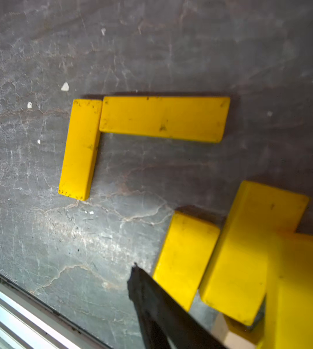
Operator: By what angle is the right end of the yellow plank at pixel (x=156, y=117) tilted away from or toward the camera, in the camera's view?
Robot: toward by 3°
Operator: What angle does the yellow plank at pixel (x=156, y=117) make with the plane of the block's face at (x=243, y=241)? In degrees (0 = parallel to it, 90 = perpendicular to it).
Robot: 4°
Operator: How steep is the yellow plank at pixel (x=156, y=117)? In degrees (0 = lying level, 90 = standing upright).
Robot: 1°
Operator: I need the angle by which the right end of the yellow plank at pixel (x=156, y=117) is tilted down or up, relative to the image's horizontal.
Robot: down by 4°
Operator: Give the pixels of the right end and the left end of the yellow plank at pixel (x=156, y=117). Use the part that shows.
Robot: (x=226, y=121) and (x=101, y=113)
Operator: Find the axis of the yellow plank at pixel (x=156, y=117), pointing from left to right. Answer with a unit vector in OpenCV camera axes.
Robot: (0.98, 0.19, -0.01)
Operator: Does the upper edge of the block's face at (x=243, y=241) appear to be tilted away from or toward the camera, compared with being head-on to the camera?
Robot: toward
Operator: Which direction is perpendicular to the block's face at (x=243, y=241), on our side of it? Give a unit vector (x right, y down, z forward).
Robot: (0.04, 0.08, -1.00)
